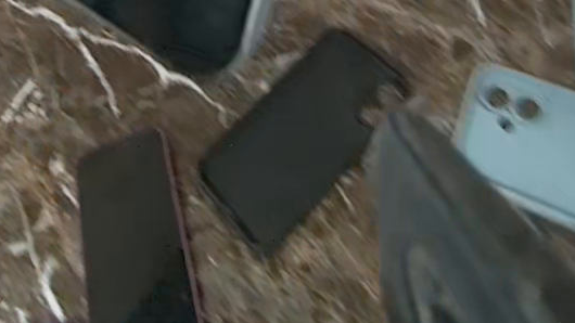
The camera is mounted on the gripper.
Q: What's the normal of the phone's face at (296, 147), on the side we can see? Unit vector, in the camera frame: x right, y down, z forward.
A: (-0.18, -0.47, -0.87)
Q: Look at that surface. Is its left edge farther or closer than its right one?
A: Farther
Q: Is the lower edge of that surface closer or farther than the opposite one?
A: Closer
